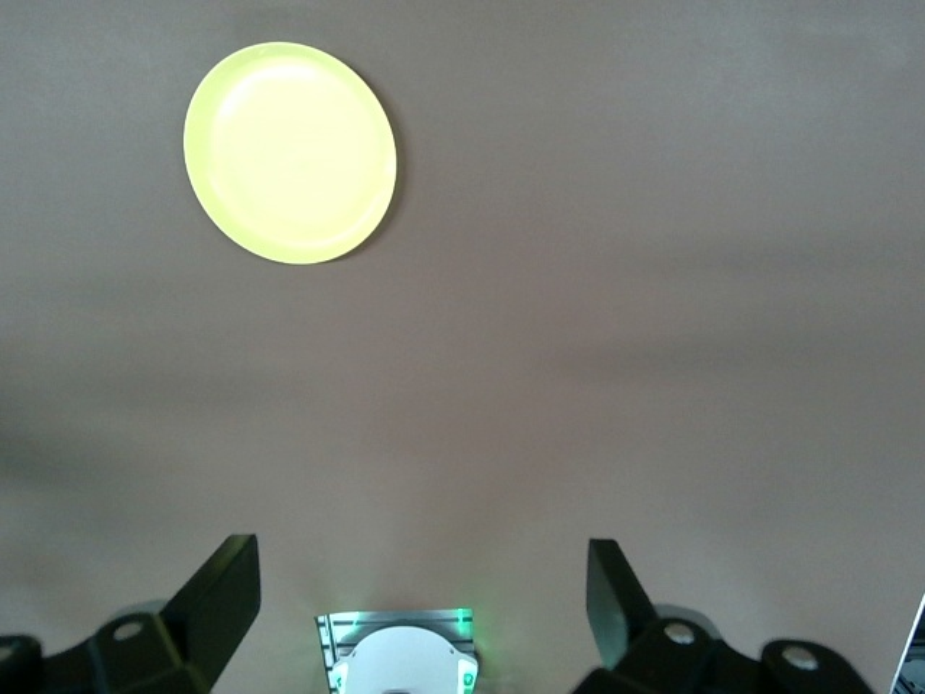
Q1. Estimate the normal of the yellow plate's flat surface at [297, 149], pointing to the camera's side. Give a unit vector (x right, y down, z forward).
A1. [0.00, 0.37, -0.93]

